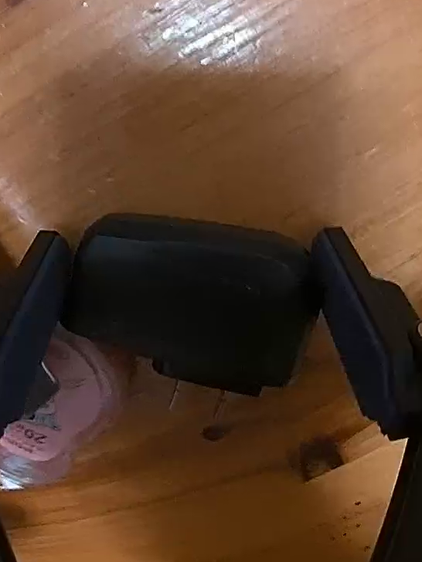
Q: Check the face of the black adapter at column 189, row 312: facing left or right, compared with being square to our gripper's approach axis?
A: left
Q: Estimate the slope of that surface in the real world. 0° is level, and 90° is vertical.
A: 10°
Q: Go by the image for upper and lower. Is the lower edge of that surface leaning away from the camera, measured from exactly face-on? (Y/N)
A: Y
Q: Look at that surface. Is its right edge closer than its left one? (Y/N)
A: Y
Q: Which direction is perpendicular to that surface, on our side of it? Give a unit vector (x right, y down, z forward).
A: x=-0.13, y=0.25, z=-0.96
